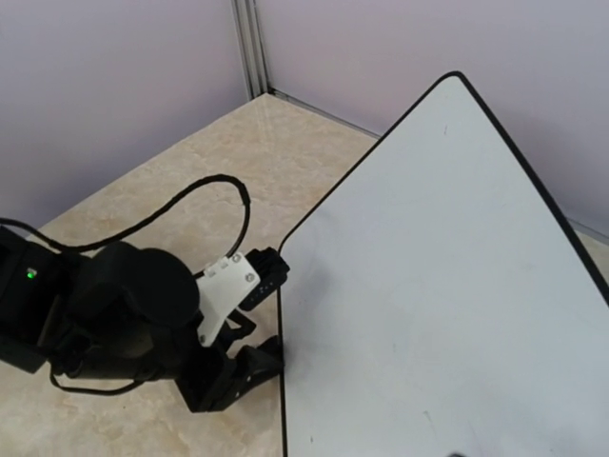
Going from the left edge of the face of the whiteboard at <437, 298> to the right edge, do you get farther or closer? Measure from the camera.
closer
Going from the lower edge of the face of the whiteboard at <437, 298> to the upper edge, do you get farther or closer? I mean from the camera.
farther
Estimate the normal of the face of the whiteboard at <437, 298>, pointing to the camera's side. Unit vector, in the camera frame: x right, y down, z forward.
x=-0.79, y=-0.42, z=-0.44
